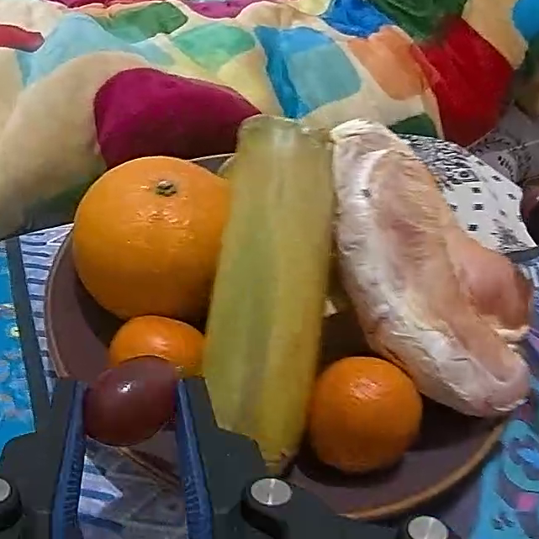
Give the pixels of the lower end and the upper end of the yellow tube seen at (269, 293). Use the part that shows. (245, 468) and (282, 116)
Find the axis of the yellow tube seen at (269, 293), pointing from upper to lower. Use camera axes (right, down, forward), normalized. [-0.09, 0.95, -0.31]
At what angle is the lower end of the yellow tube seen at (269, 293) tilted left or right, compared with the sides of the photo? left by 6 deg
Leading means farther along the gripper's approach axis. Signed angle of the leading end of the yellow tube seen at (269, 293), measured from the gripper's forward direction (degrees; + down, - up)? -58
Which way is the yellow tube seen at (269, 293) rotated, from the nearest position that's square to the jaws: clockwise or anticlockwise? clockwise
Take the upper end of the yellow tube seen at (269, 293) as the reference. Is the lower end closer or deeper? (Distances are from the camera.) closer
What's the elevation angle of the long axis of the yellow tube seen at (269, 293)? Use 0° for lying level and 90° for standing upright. 28 deg
